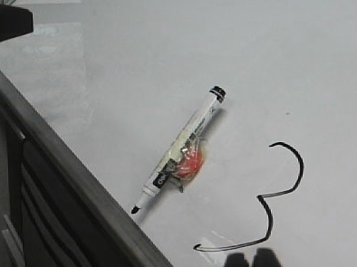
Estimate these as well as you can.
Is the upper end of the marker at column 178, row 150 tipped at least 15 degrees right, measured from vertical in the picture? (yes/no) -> yes
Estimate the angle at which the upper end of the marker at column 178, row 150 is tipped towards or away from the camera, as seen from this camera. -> 7 degrees away
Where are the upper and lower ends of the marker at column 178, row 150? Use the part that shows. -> column 222, row 89 and column 132, row 213
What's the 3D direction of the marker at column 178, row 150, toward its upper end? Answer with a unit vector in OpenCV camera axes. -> [0.58, -0.80, 0.15]
